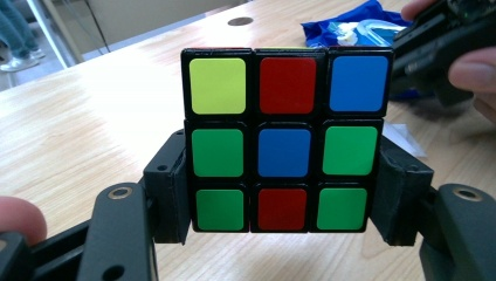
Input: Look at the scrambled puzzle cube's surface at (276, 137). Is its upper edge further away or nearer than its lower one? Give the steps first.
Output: Normal (right, down, forward): (-0.02, 0.25, -0.97)
Result: Nearer.
